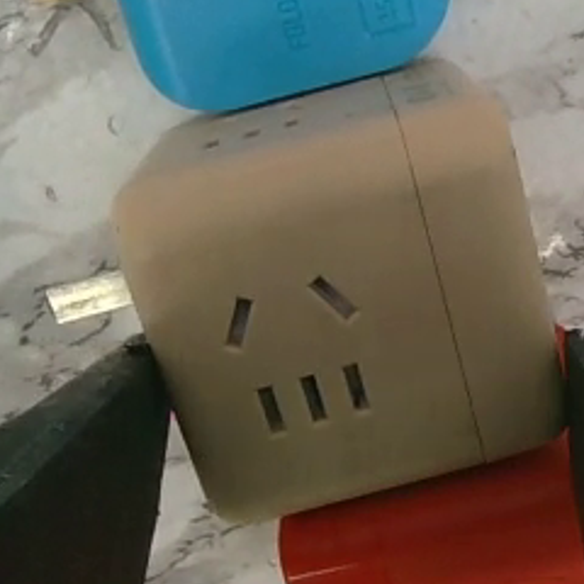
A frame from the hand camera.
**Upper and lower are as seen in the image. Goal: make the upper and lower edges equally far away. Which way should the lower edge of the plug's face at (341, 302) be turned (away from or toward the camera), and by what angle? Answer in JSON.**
{"turn": "toward", "degrees": 19}

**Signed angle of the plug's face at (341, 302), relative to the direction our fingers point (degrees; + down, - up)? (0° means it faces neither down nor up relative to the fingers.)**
-35

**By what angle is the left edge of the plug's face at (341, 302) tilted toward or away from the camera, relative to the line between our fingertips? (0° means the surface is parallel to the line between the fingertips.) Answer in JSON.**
{"direction": "toward", "degrees": 6}

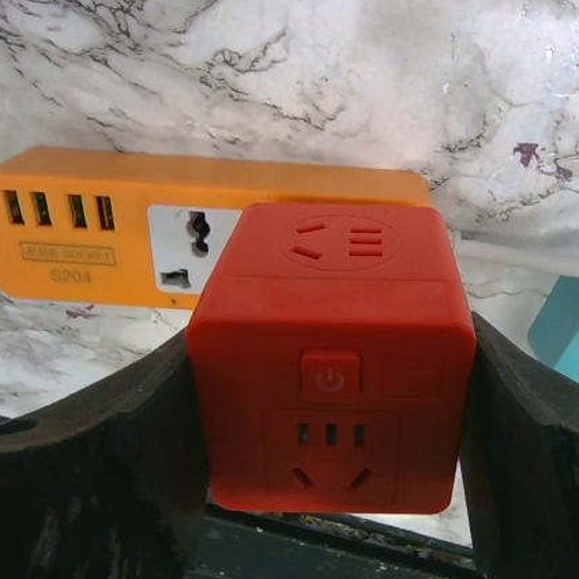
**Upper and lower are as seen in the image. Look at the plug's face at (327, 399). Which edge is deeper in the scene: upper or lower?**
the lower edge

